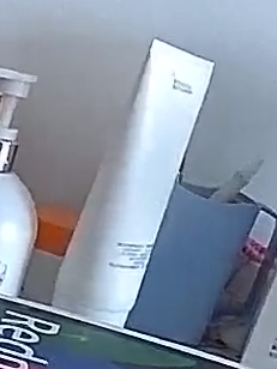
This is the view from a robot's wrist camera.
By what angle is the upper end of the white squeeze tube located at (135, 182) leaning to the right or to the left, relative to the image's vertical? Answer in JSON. {"direction": "right", "degrees": 20}
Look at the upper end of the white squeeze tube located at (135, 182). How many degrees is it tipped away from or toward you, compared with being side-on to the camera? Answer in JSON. {"direction": "toward", "degrees": 4}
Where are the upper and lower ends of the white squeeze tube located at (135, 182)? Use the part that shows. (186, 49) and (87, 319)
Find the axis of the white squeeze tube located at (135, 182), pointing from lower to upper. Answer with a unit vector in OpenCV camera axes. x=0.32, y=-0.94, z=-0.07
